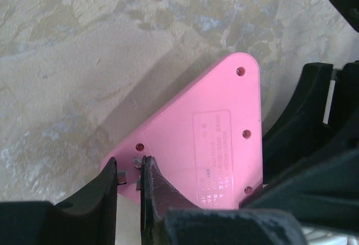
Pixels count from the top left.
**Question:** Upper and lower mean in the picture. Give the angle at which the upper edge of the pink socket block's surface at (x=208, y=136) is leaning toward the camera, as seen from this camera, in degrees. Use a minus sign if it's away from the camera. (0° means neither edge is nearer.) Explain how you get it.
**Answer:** Normal (right, down, forward): x=0.20, y=0.09, z=-0.98
Result: 9

